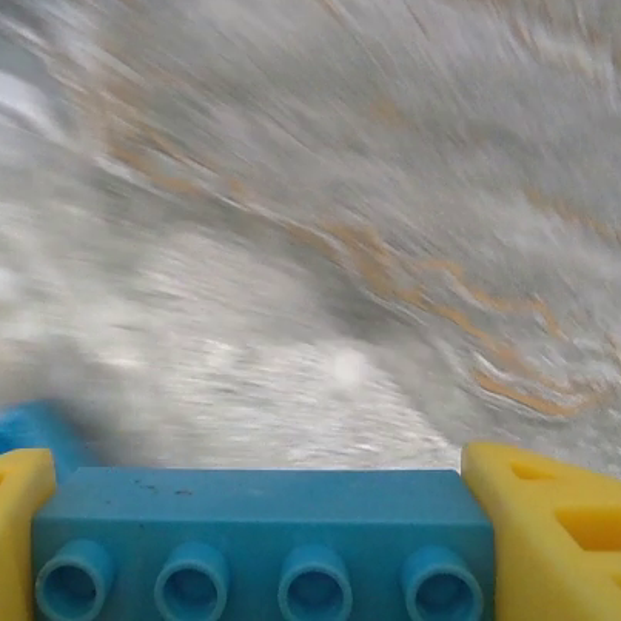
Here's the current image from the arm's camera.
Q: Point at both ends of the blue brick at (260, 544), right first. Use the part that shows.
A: (496, 555) and (31, 532)
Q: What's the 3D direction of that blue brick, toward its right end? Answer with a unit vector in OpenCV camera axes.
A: [1.00, 0.02, 0.04]
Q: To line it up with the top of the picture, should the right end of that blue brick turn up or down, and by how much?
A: Turn it 3° up
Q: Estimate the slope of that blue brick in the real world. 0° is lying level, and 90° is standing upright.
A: 3°
